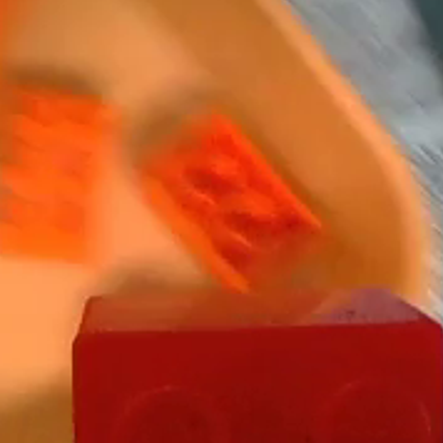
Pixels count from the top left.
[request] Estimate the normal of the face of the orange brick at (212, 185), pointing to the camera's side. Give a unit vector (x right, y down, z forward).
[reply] x=0.14, y=-0.15, z=-0.98
